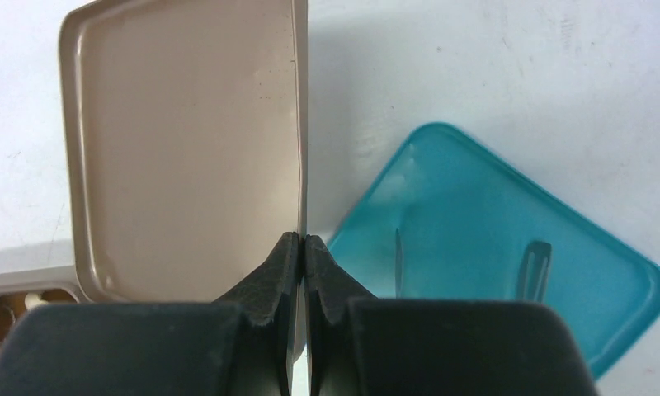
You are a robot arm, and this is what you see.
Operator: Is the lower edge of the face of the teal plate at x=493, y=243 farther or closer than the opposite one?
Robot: farther
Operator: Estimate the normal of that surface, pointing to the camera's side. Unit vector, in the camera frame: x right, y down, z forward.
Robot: x=-0.16, y=0.09, z=-0.98
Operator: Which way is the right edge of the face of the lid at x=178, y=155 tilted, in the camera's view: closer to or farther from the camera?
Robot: closer
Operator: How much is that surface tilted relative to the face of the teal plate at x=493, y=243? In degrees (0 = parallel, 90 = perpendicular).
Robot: 12°
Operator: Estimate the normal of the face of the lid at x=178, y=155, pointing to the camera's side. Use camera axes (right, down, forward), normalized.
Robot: x=-0.36, y=0.09, z=-0.93
